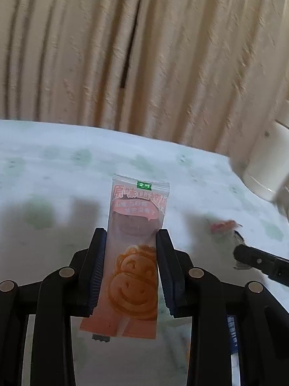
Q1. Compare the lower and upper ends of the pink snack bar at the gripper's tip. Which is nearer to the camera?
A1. Lower.

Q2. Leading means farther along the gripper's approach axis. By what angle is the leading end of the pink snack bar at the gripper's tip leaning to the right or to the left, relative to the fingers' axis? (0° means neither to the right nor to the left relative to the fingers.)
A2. Right by 5°.

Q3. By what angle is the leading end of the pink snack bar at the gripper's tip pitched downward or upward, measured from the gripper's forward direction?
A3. Up by 36°.

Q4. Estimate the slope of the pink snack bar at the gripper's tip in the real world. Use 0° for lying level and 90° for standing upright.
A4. 17°.

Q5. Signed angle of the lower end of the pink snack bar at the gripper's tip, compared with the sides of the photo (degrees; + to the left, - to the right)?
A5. 4

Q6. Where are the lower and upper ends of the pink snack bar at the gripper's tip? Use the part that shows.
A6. (125, 343) and (137, 176)

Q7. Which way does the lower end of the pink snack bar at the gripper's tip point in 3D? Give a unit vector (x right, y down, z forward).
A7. [-0.02, 0.81, -0.58]

